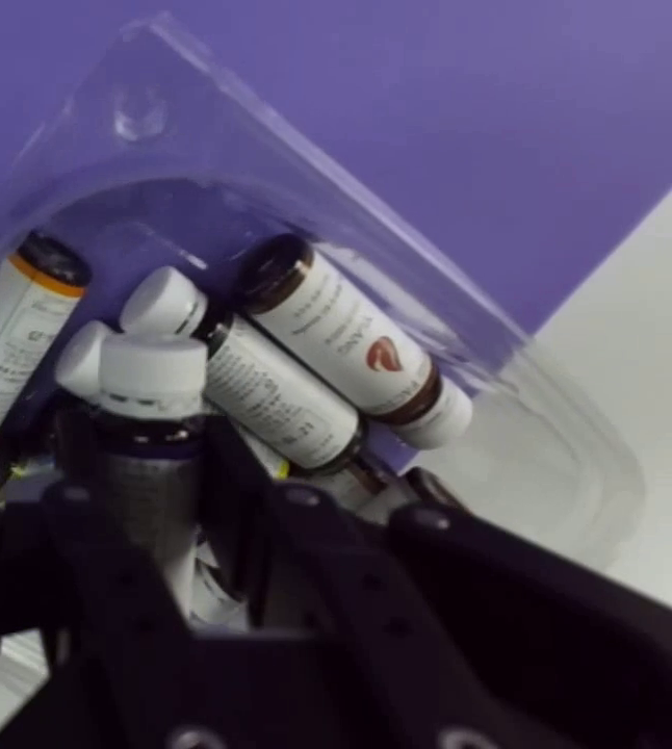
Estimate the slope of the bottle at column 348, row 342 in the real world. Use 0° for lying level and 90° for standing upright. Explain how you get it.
Ends: right column 452, row 440; left column 252, row 251
Axis, left to right (right, down, forward): [0.58, 0.58, 0.56]
Up: [0.31, 0.50, -0.81]
Result: 1°
